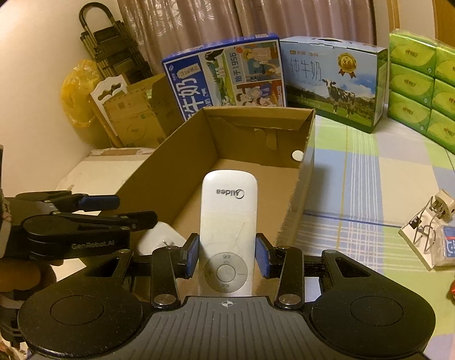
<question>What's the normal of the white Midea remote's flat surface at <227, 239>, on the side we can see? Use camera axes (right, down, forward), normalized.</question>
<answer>(-0.03, -0.35, -0.94)</answer>
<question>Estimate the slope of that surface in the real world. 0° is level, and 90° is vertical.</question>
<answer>28 degrees.</answer>
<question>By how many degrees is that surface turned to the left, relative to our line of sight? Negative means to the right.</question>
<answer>2</answer>
